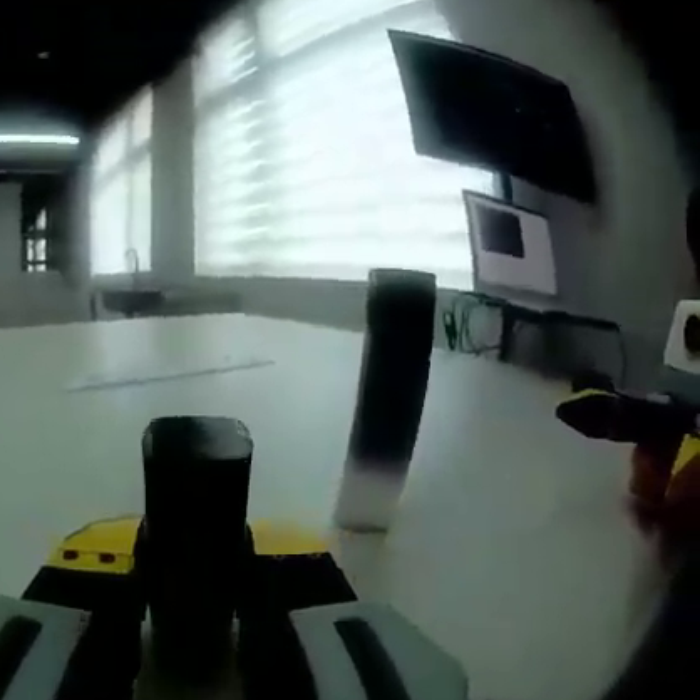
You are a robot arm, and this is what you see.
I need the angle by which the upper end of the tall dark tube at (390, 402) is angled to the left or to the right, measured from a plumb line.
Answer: 0 degrees
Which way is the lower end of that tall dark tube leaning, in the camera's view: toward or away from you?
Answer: away
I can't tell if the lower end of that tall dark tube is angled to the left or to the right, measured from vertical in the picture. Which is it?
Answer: left
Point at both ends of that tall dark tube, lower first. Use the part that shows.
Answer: (358, 530) and (403, 270)
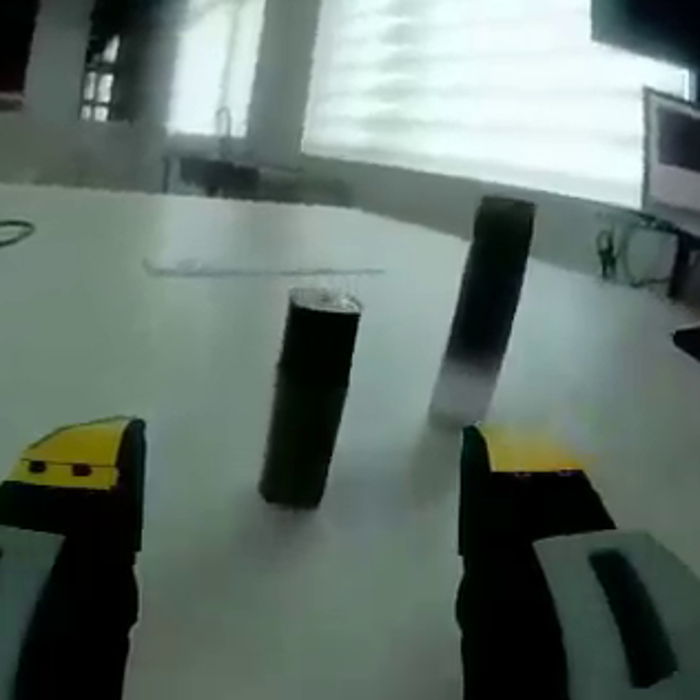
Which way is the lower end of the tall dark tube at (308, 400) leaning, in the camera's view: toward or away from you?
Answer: away
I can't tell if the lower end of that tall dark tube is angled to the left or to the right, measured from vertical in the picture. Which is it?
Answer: left
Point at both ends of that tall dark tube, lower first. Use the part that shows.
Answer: (286, 506) and (329, 292)
